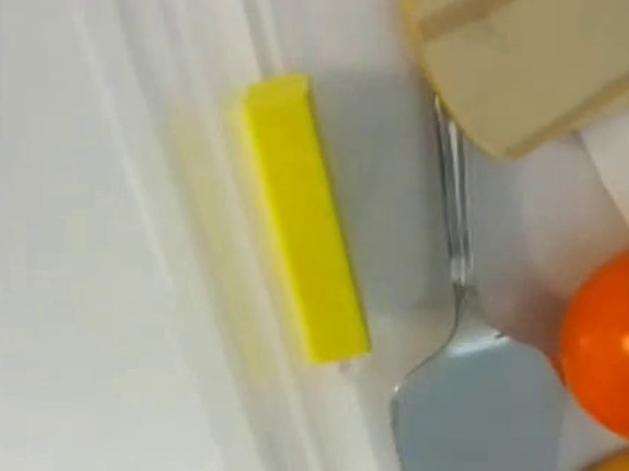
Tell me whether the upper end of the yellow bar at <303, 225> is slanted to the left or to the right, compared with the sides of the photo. left
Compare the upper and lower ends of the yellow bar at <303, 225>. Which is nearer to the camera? upper
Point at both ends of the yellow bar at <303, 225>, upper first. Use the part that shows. <264, 82> and <340, 360>
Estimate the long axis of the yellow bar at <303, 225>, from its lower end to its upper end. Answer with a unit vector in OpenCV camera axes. x=-0.26, y=-0.93, z=-0.28
